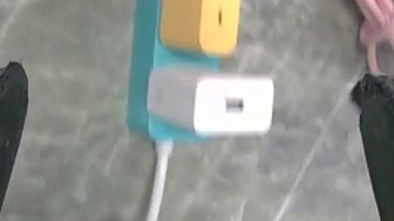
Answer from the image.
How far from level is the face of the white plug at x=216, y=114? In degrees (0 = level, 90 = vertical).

0 degrees

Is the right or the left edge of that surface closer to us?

the left edge

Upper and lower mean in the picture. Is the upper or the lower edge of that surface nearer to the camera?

the upper edge

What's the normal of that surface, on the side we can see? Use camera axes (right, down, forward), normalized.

x=0.53, y=0.15, z=-0.84

